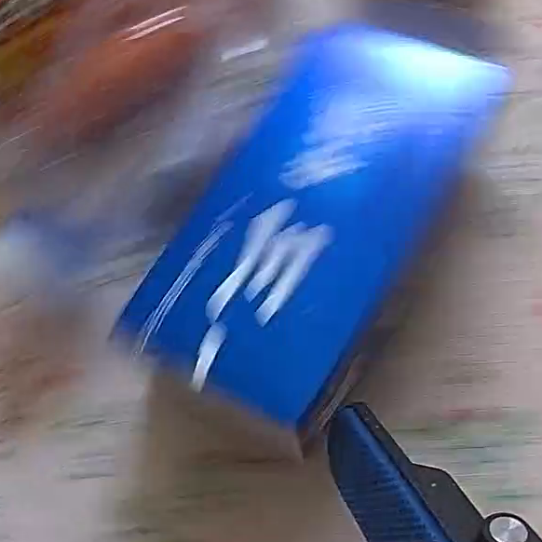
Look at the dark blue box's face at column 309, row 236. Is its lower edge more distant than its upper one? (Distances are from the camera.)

No.

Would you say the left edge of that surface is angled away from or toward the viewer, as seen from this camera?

Away.

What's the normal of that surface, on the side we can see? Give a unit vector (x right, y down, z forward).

x=-0.22, y=-0.38, z=-0.90

